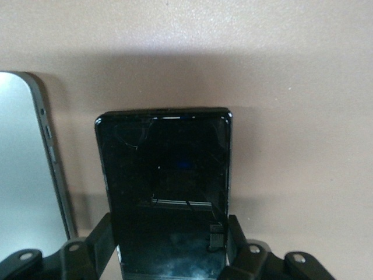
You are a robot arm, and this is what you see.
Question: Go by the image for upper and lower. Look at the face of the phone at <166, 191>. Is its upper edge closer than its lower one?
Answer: yes

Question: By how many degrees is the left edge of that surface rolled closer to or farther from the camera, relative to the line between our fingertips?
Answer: farther by 4°

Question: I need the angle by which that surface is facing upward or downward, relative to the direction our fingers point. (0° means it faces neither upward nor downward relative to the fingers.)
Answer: down by 11°

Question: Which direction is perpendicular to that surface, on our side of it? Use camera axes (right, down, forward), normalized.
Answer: x=-0.06, y=0.31, z=-0.95

